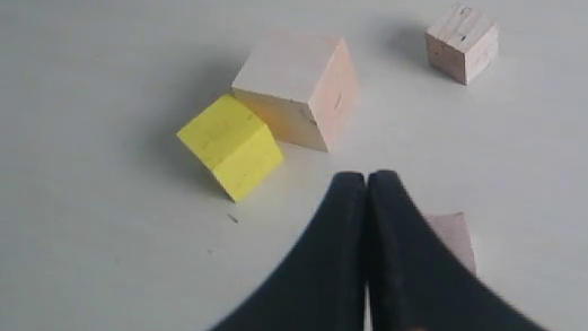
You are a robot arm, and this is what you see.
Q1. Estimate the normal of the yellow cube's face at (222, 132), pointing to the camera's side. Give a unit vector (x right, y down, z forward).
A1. [-0.27, -0.49, -0.83]

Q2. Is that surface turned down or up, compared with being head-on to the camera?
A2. Up

